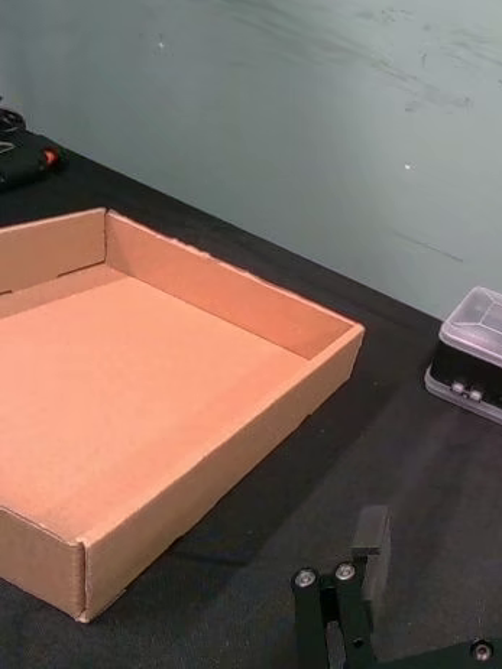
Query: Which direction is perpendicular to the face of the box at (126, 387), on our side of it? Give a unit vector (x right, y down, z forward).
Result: x=0.13, y=-0.83, z=-0.55
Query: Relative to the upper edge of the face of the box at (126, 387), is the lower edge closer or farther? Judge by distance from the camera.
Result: Closer
